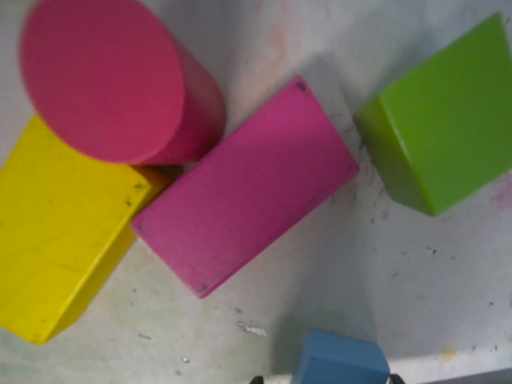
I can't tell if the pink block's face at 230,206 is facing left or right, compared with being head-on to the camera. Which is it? Left.
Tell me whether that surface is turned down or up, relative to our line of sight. Down.
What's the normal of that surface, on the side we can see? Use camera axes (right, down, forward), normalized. [-0.16, 0.12, -0.98]
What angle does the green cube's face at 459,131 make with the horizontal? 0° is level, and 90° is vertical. 1°.
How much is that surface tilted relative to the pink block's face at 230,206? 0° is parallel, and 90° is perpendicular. 1°.
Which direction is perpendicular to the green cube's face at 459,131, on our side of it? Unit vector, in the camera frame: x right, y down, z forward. [-0.17, 0.10, -0.98]
